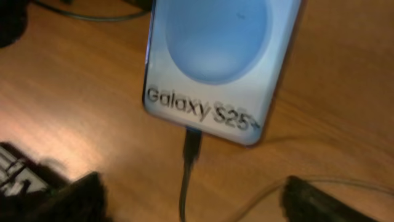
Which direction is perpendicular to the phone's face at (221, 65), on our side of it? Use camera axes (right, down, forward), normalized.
[-0.30, 0.13, -0.95]

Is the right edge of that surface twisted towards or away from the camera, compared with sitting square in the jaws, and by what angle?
18 degrees towards

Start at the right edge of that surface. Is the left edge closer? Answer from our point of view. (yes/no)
no

